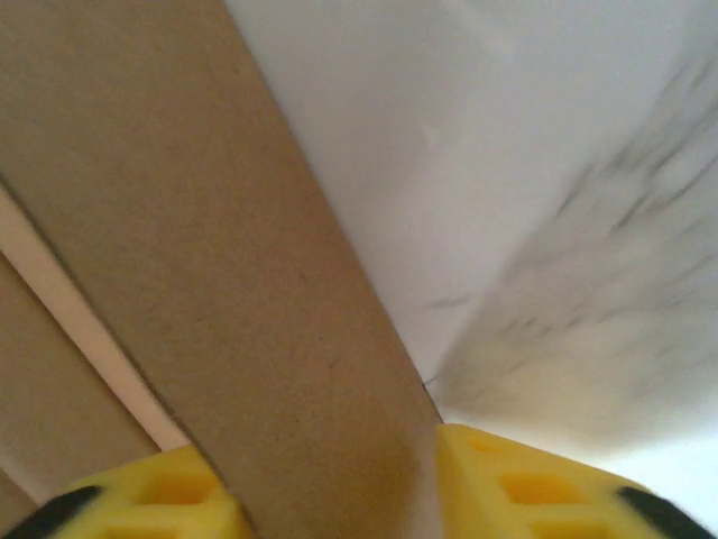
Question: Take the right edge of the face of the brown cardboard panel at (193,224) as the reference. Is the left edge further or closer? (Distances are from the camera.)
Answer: closer

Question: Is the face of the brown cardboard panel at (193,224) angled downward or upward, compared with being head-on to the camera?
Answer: up

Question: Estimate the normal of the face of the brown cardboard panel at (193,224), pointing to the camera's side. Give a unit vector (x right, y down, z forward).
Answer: (0.84, -0.14, -0.53)

